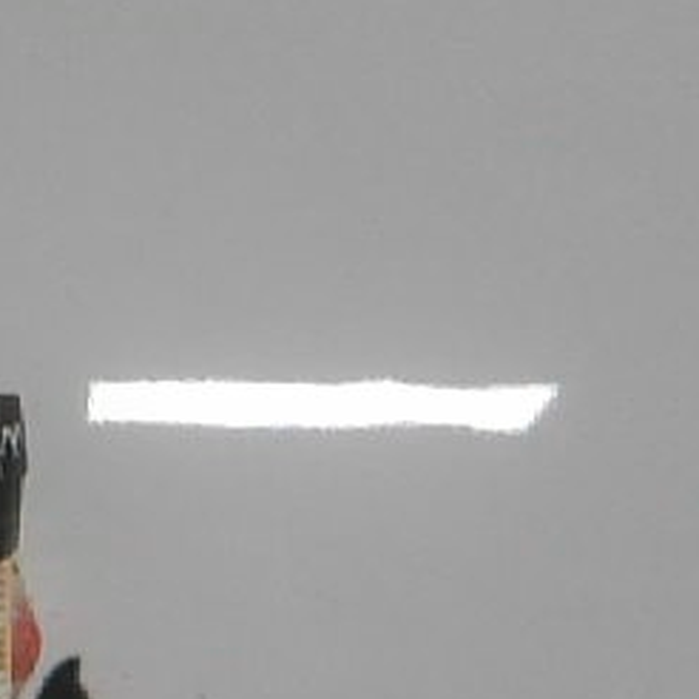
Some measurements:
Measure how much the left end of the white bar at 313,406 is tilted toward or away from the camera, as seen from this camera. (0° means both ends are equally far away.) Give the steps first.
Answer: Ends: left 89,404; right 554,408
Axis, right to left (right, down, forward): [-0.97, -0.03, -0.24]
Result: 13 degrees toward.
